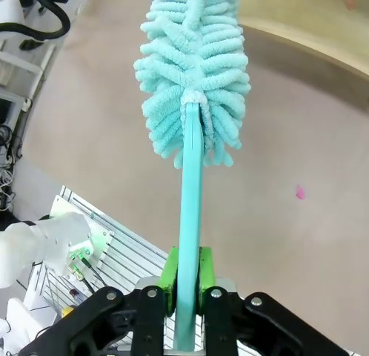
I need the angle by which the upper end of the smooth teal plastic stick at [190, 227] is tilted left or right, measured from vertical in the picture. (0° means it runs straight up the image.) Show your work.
Ends: upper [195, 103]; lower [182, 351]
Result: 3 deg right
